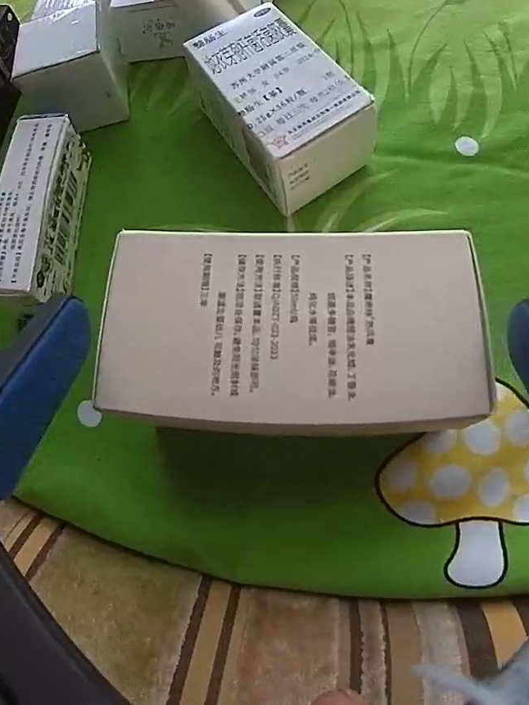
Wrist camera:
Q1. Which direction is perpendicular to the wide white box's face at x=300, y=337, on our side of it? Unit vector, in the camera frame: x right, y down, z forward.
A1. [-0.10, -0.19, -0.98]

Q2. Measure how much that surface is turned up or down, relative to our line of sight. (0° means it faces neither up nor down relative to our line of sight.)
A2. 12 degrees up

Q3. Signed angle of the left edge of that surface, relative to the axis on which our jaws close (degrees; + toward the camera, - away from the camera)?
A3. -2

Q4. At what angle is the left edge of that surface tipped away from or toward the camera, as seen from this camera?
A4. 2 degrees away

